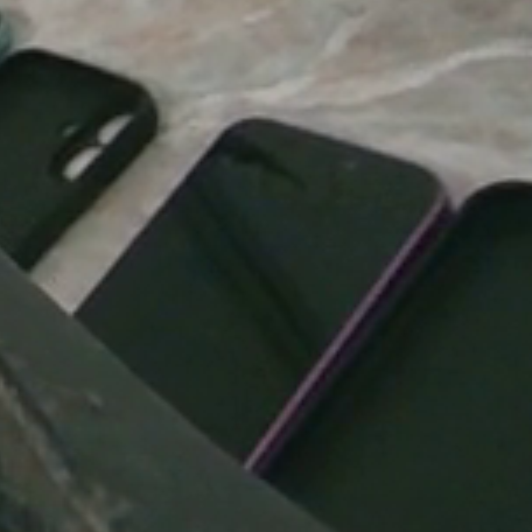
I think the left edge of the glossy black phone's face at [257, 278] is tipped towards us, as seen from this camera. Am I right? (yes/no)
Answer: No
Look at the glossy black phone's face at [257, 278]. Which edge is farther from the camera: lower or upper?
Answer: Upper
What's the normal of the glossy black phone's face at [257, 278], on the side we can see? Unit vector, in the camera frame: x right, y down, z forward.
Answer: x=-0.30, y=-0.62, z=-0.73
